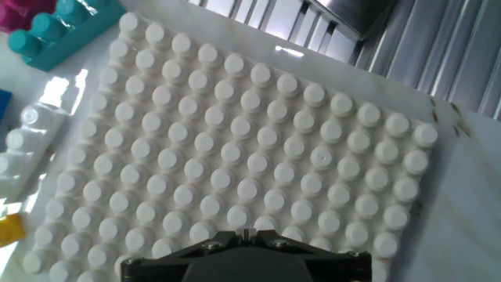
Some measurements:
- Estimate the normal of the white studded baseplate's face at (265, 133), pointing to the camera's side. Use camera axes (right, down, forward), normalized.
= x=-0.04, y=-0.06, z=-1.00
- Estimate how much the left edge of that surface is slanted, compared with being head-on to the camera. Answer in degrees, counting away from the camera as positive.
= 0
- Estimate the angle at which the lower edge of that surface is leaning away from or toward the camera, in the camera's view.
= Toward by 5 degrees
